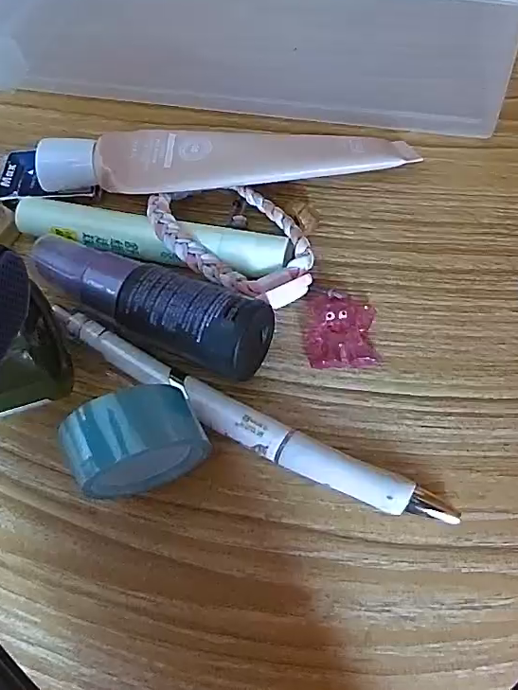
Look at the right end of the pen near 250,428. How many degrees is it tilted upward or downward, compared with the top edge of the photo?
downward by 28°
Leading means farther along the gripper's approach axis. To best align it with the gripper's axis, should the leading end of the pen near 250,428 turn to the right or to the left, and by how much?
turn it to the right by 60°
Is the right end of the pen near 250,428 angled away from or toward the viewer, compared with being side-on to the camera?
toward the viewer
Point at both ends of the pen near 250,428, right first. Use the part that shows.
460,519 and 54,307
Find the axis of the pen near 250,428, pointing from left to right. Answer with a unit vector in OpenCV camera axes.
[0.85, 0.43, -0.29]
